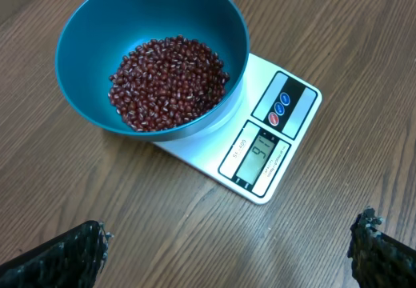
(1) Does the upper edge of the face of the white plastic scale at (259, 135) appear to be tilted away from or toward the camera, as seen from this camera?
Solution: Away
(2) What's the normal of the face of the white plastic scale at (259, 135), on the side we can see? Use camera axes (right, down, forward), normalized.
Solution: [-0.02, -0.26, -0.97]
